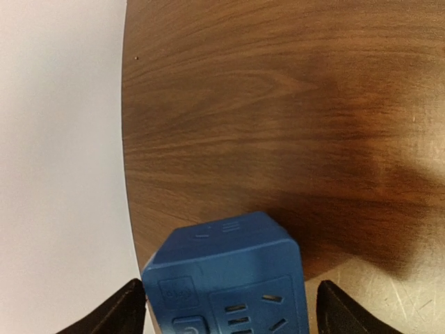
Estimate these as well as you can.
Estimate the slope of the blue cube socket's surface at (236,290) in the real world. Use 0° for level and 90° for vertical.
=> 40°
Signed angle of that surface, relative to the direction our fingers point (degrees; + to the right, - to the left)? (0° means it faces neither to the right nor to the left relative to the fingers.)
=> 1
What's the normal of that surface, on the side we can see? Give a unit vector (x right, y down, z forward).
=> [-0.03, -0.10, -1.00]
